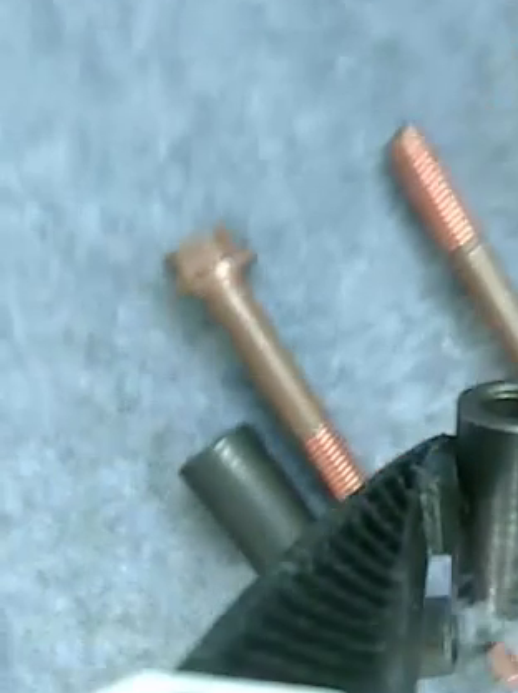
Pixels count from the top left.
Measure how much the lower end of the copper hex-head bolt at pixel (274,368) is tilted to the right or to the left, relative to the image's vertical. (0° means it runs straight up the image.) right by 32°
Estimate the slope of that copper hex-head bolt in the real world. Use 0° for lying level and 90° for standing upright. 4°
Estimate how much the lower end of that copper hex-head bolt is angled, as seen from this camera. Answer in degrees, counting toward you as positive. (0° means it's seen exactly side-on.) -6
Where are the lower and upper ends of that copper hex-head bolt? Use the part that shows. (352,493) and (192,237)
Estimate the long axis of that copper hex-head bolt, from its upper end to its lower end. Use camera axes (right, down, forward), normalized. [0.50, 0.86, 0.06]
